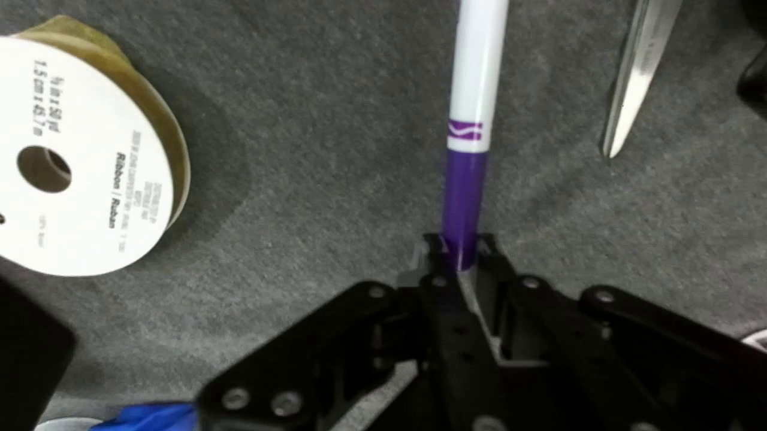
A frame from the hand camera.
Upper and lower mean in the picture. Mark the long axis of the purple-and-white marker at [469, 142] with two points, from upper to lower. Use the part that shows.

[480, 0] and [458, 269]

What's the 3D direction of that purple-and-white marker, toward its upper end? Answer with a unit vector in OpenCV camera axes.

[-0.01, -0.89, -0.45]

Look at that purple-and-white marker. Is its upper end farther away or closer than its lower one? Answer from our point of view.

Closer.

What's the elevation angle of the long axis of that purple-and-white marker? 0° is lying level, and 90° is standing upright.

2 degrees.

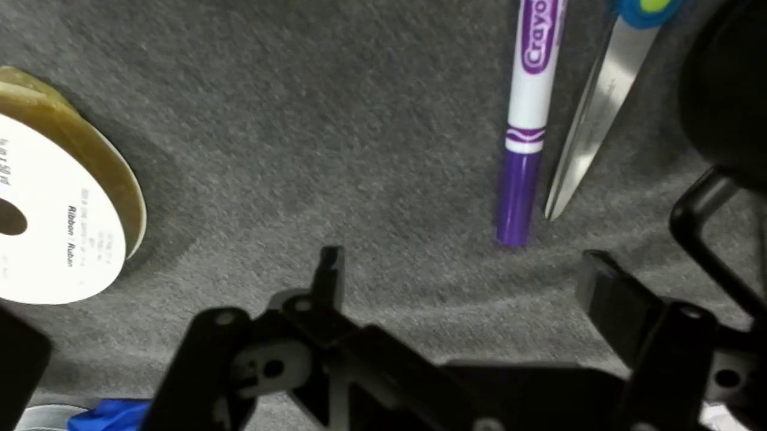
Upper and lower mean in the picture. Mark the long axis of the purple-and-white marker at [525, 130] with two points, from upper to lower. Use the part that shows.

[545, 0] and [508, 245]

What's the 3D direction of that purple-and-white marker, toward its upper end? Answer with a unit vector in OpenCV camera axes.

[-0.07, -0.77, -0.63]

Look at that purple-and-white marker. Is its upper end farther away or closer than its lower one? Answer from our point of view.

Closer.

